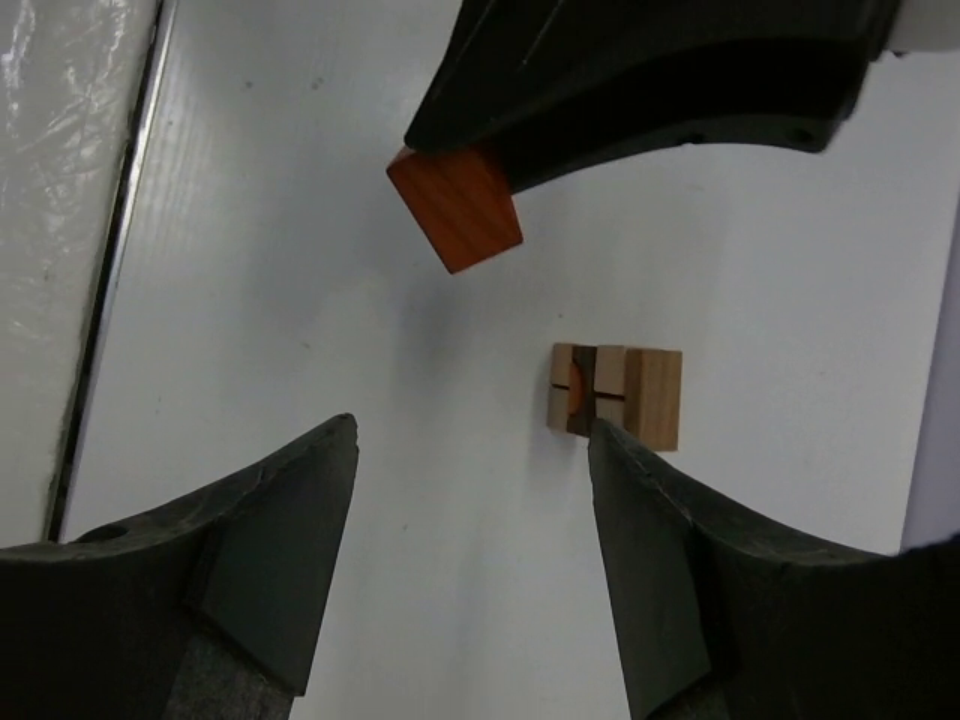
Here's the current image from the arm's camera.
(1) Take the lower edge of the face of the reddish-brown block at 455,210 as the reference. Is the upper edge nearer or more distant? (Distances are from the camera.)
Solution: Nearer.
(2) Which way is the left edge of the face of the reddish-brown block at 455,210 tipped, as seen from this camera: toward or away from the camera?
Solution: Away from the camera.
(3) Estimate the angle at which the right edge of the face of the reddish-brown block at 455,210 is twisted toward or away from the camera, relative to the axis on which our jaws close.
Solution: Toward the camera by 4°.
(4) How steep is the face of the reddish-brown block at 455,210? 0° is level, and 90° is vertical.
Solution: 38°.
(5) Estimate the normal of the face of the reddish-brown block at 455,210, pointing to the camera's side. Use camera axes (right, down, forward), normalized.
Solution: (-0.10, 0.52, -0.85)
